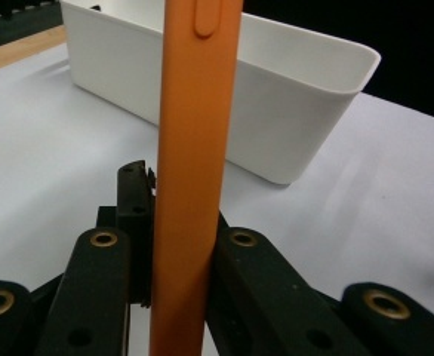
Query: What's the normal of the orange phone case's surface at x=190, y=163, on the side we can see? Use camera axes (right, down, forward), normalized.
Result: (0.22, 0.29, -0.93)
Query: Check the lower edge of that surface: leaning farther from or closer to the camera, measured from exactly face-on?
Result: farther
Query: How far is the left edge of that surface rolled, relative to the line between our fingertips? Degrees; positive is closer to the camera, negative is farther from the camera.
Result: -3
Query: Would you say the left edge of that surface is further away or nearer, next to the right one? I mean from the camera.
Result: nearer
